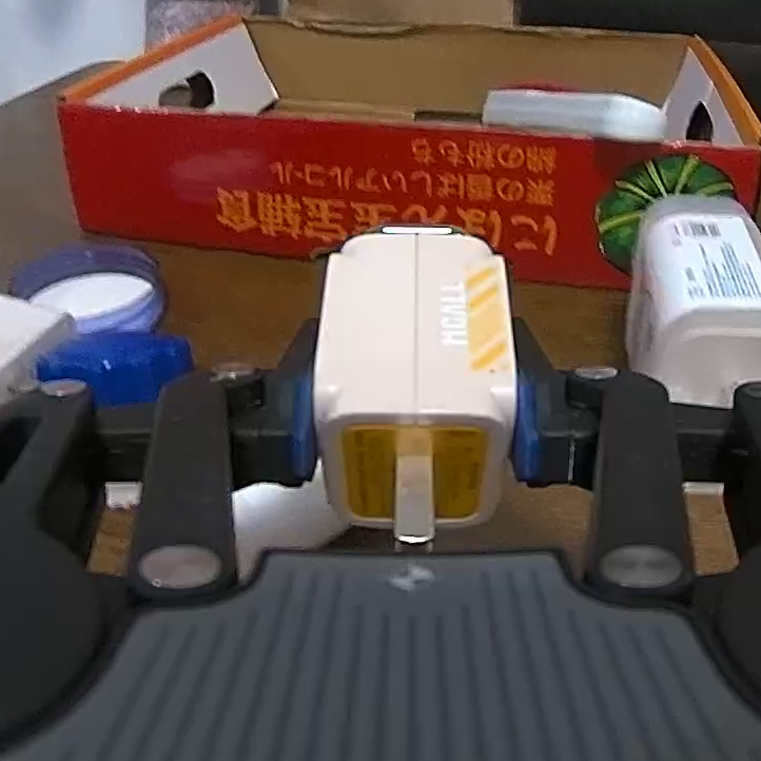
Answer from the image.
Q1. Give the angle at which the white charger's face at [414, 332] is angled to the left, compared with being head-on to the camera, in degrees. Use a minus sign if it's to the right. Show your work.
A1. Normal (right, down, forward): [0.01, -0.60, -0.80]
Result: -3

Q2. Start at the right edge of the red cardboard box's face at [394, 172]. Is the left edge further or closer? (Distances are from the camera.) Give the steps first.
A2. Normal (right, down, forward): [-0.24, 0.63, -0.74]
Result: Further

